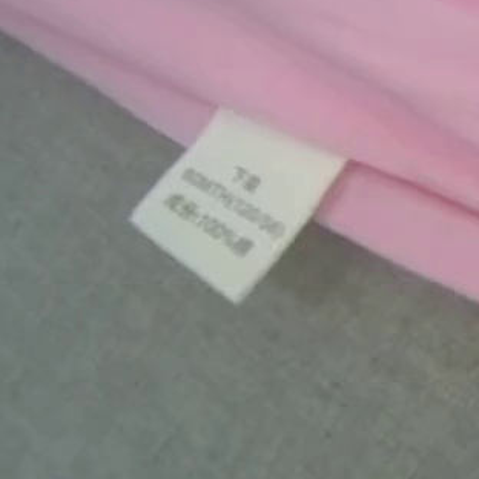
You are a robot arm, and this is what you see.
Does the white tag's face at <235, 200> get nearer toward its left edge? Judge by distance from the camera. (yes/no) no
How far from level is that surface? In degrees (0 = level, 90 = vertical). 6°
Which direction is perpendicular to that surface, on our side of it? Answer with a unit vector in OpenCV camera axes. [-0.50, -0.35, -0.79]
